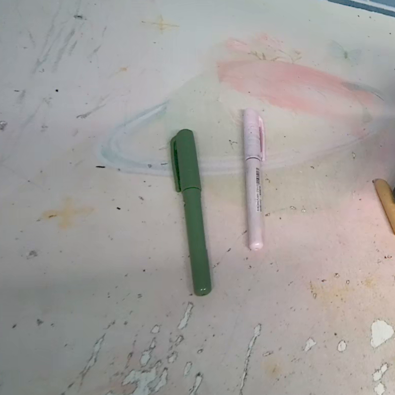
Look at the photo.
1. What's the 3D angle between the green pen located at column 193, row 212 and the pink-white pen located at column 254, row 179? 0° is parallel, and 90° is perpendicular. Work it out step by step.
Ends: lower column 204, row 294; upper column 181, row 129
Axis, upper to lower (right, down, forward): x=0.12, y=0.83, z=-0.55
Other ends: upper column 253, row 109; lower column 254, row 250
Other axis, lower to upper: x=0.05, y=-0.84, z=0.53
Result: 10°
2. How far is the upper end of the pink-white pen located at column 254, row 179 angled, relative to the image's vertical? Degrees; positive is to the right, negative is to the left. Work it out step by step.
Ends: upper column 253, row 109; lower column 254, row 250
Result: 0
